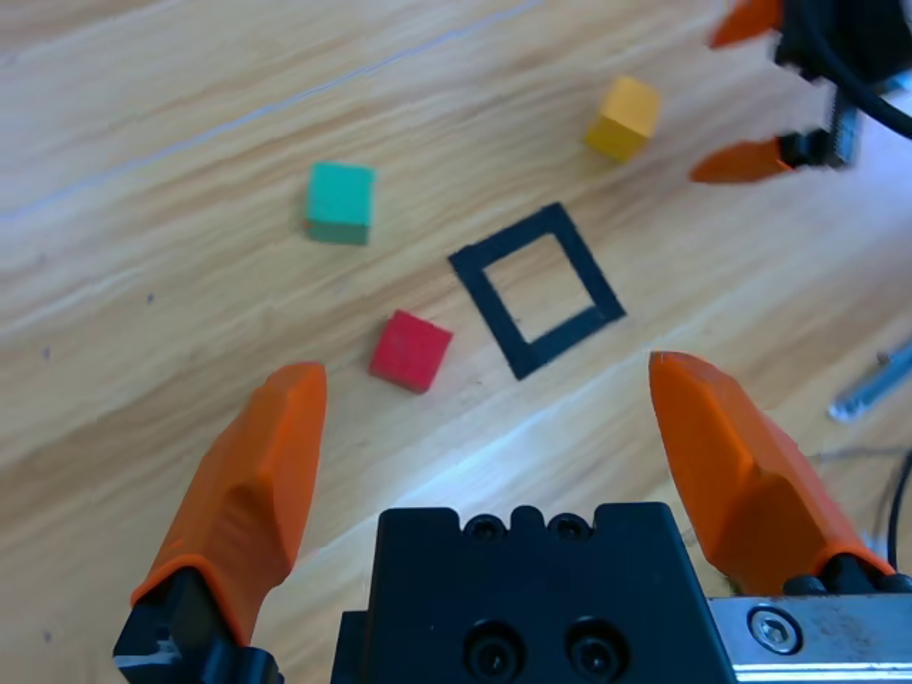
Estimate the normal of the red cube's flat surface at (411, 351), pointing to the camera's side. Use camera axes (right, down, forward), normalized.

(0.14, -0.13, -0.98)

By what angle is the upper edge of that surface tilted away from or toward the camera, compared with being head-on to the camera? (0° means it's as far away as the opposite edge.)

7° away

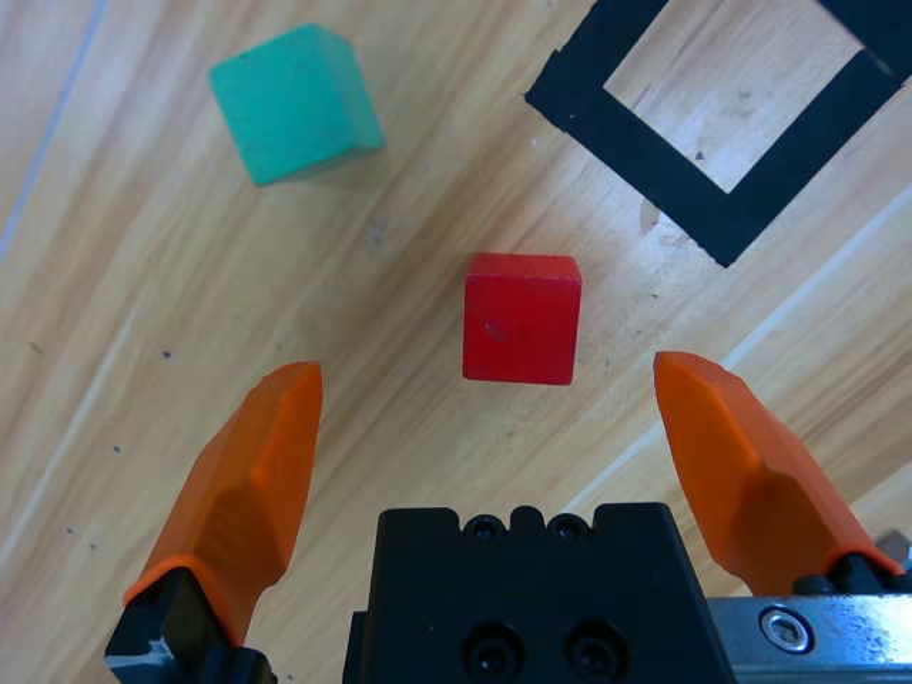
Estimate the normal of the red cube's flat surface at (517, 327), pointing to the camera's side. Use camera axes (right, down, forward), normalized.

(-0.14, 0.33, -0.93)

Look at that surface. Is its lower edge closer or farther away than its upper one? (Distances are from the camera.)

farther away

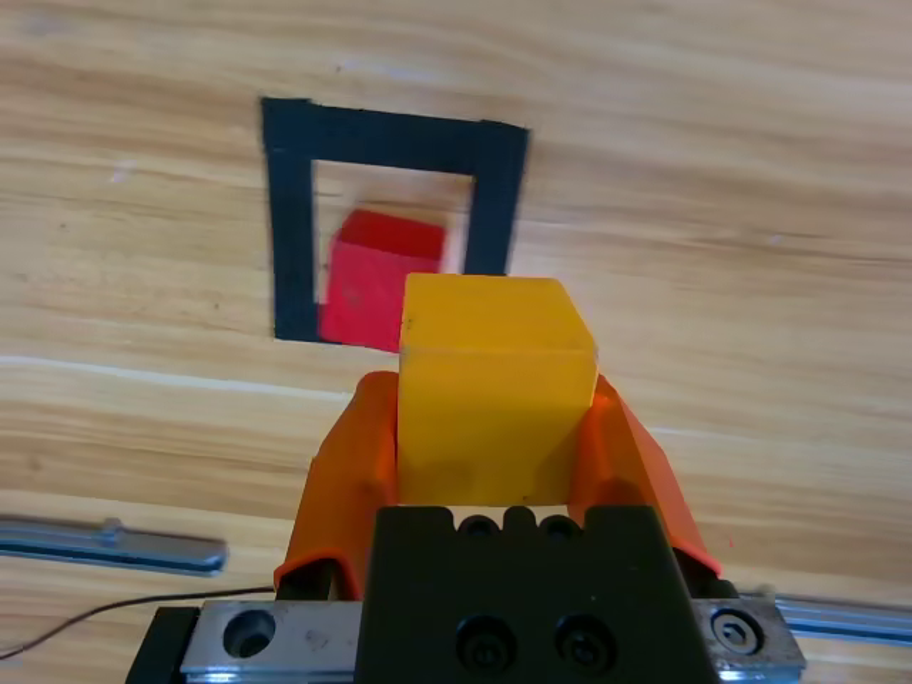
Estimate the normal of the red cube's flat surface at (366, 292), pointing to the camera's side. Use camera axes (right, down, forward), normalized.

(-0.07, 0.44, -0.90)

